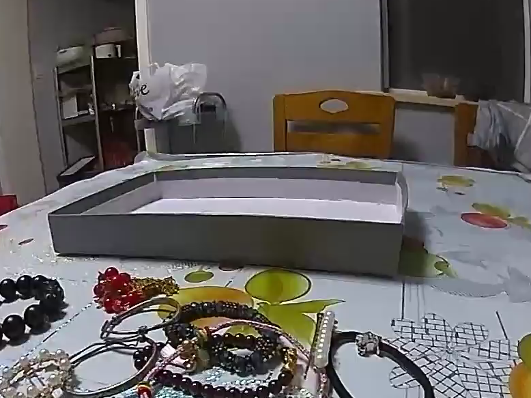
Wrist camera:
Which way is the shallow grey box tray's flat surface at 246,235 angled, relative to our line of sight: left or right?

Left.

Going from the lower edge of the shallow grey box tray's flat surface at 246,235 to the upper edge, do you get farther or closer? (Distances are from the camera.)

Closer.

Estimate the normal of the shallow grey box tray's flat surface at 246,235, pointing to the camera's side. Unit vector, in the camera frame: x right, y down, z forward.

[-0.29, 0.29, -0.91]

